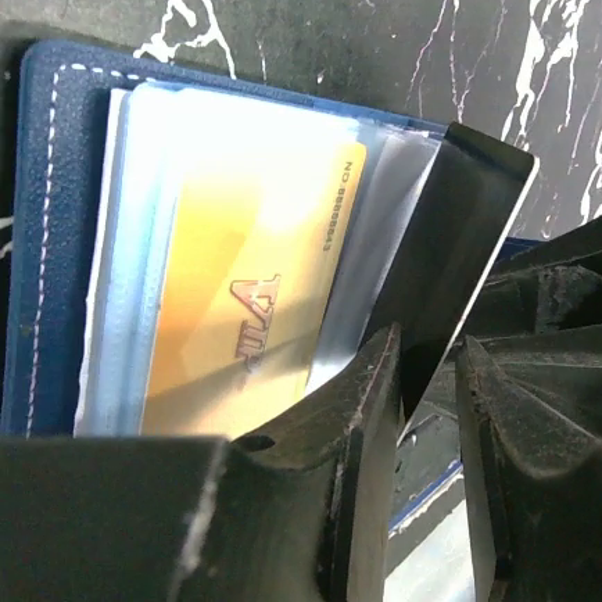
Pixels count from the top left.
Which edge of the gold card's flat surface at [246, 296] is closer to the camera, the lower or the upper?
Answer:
The upper edge
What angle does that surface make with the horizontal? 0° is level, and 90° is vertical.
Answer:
0 degrees
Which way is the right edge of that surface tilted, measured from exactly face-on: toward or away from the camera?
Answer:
Away from the camera
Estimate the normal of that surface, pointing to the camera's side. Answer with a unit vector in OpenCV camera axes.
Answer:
x=0.67, y=0.42, z=-0.61
